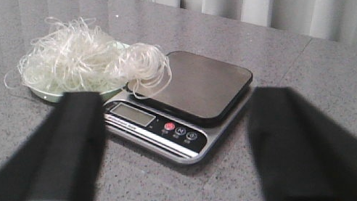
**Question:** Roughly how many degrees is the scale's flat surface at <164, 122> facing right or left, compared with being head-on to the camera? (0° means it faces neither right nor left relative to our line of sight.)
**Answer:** 5 degrees left

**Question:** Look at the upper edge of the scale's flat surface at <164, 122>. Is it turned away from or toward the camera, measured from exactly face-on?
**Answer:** Away

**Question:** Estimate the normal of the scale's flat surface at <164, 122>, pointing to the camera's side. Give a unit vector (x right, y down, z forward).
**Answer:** [-0.04, -0.77, -0.64]

